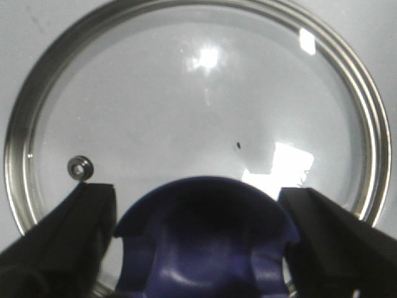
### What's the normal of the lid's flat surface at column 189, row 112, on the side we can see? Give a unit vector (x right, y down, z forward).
x=0.04, y=0.35, z=-0.94

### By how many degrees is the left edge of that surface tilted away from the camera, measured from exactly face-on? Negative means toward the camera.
-1

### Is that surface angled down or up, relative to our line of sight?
Down.

